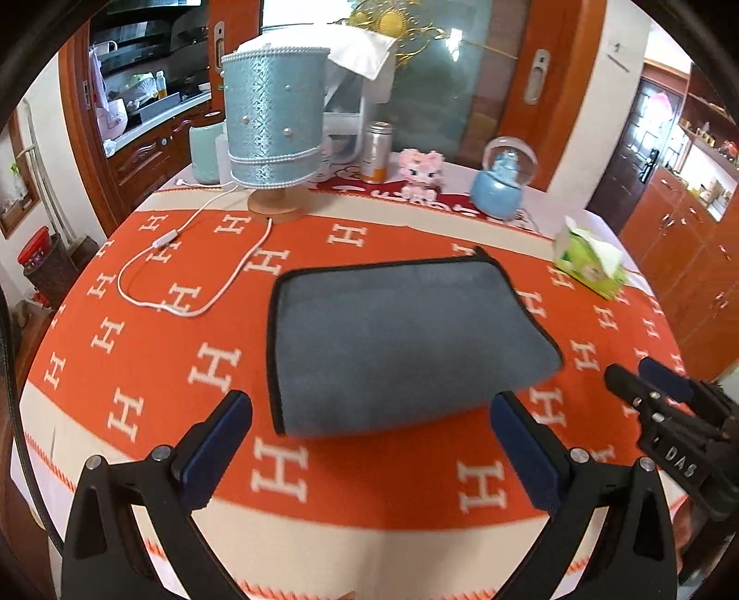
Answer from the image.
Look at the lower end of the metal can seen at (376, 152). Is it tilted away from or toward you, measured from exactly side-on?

Away.

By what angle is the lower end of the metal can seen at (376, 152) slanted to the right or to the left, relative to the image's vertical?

Left by 5 deg.

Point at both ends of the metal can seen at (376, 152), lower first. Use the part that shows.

(374, 183) and (379, 121)

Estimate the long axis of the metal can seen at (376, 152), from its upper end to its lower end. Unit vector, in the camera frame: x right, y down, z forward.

x=-0.07, y=0.70, z=0.72

